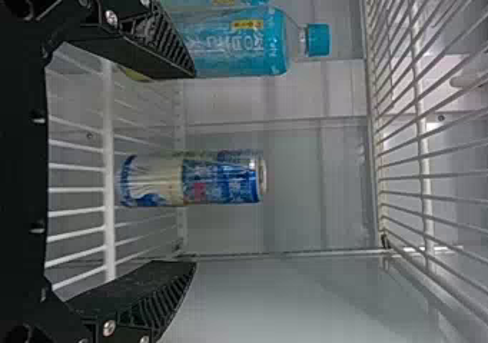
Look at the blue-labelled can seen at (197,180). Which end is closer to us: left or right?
Right.
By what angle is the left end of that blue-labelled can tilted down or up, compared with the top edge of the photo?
Down by 4 deg.
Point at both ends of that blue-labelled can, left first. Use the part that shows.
(117,185) and (266,175)
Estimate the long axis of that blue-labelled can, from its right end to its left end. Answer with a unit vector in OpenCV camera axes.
[-0.97, 0.07, 0.21]
